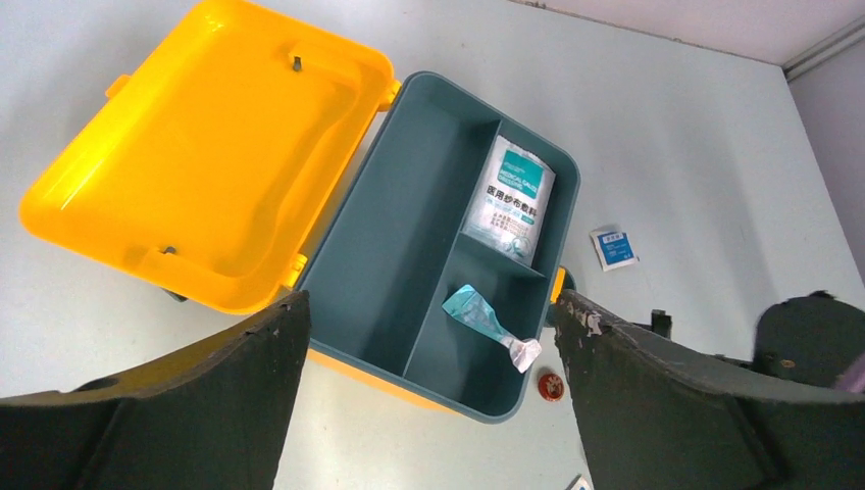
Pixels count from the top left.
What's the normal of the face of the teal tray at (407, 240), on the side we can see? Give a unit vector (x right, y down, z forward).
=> x=0.30, y=-0.28, z=-0.91
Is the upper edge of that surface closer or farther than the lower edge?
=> farther
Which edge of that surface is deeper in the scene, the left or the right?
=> the right edge
